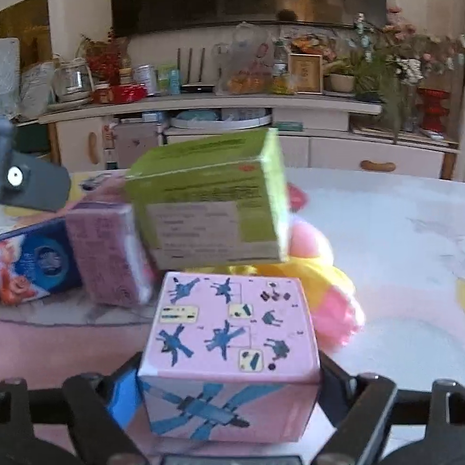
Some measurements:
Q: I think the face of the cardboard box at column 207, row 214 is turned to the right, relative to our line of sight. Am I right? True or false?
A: false
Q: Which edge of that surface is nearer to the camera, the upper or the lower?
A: upper
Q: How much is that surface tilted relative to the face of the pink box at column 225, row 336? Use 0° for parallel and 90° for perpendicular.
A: 89 deg
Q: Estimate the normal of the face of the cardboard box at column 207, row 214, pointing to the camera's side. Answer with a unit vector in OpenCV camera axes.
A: [-0.16, 0.52, -0.84]
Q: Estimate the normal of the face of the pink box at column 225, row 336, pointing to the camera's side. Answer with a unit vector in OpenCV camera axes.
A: [0.01, -0.84, -0.54]
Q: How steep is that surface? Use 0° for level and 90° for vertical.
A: 5 deg
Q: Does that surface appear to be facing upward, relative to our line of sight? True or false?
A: true
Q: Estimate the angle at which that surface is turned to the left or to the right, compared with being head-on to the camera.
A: 1 deg left
